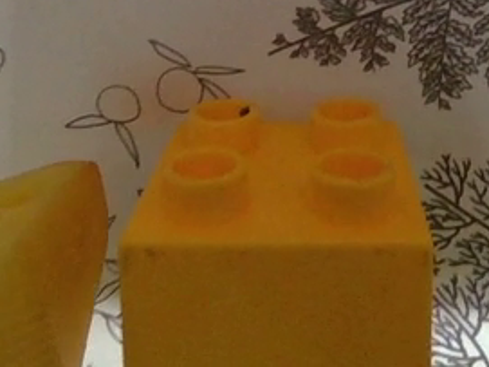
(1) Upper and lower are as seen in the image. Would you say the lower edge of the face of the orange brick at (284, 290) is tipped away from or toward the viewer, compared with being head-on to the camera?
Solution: Away from the viewer.
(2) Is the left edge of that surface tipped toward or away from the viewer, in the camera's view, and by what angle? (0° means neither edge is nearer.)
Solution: 4 degrees away from the viewer.
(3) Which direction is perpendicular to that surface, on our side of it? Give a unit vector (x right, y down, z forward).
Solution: x=-0.11, y=0.41, z=-0.90
